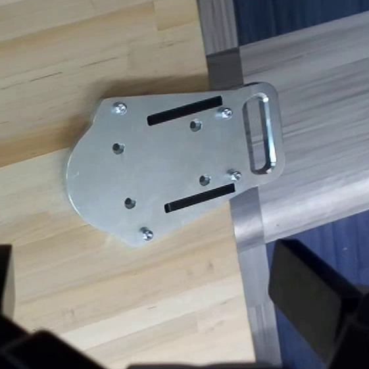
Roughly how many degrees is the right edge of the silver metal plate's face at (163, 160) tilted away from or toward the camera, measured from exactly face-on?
26 degrees away from the camera
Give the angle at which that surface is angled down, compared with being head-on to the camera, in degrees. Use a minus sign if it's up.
10
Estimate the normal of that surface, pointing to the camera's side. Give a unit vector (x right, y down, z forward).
x=0.46, y=0.21, z=-0.86
